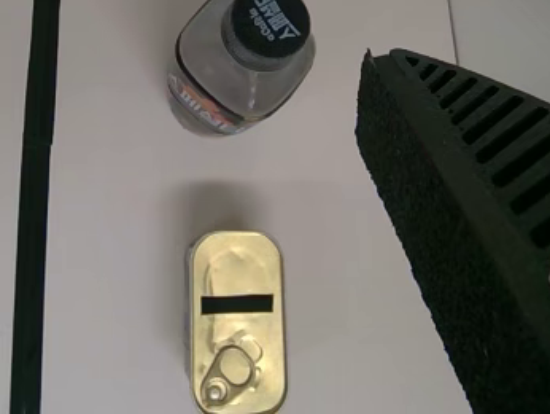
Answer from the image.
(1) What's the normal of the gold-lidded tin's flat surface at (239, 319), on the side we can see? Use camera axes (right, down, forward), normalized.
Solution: (0.23, -0.03, -0.97)
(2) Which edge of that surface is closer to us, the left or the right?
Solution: the left edge
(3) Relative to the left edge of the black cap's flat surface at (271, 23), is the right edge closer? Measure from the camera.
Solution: no
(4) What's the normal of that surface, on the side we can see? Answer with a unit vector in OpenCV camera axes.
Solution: (0.23, -0.04, -0.97)
